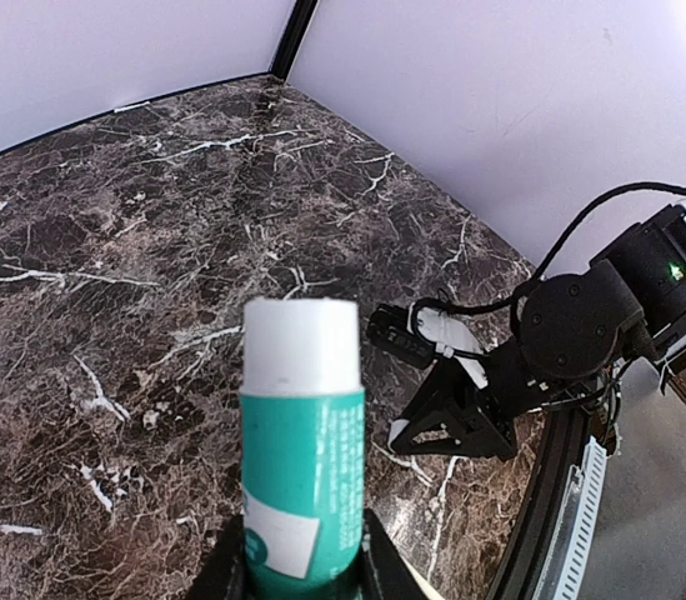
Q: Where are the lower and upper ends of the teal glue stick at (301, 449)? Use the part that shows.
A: (304, 599) and (297, 299)
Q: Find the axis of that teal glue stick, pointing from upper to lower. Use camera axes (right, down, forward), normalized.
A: (0.04, 0.99, -0.15)
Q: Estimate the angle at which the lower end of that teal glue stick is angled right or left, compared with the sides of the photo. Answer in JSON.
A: {"direction": "right", "degrees": 1}
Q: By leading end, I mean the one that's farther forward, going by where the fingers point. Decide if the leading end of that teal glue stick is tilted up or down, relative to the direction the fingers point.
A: up
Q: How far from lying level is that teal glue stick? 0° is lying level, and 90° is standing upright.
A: 28°
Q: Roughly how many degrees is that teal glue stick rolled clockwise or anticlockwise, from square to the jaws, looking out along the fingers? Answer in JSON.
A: {"direction": "anticlockwise", "degrees": 1}
